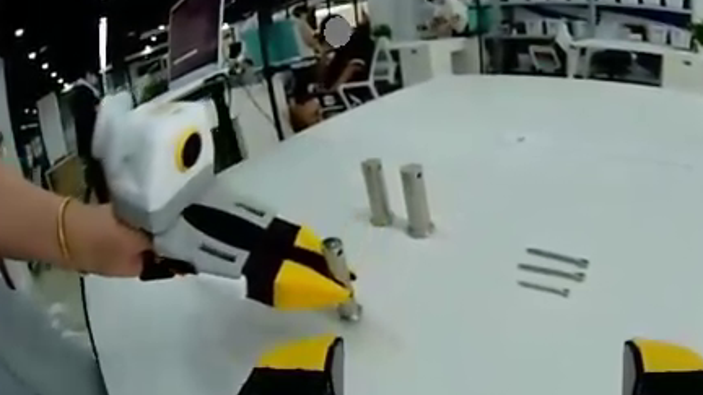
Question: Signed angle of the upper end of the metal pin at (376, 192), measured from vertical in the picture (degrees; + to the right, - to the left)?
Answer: -11

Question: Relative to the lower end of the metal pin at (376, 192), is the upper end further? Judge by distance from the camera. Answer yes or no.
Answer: No

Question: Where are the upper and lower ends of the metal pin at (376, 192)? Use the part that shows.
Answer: (370, 159) and (383, 226)

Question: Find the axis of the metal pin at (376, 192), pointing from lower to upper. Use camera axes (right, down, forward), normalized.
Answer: [-0.21, -0.89, -0.41]

